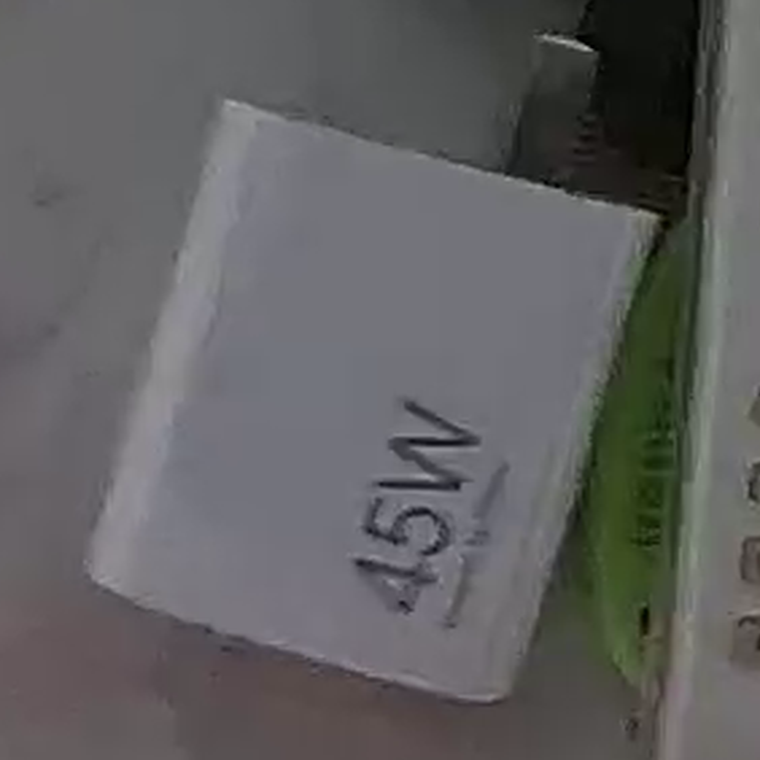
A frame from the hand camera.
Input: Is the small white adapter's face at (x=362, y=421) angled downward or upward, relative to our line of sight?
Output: downward
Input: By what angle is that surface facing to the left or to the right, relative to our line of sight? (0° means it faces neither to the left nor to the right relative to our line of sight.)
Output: to the left by 5°
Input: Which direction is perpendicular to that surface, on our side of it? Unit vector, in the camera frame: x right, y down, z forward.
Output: x=-0.07, y=0.15, z=-0.99
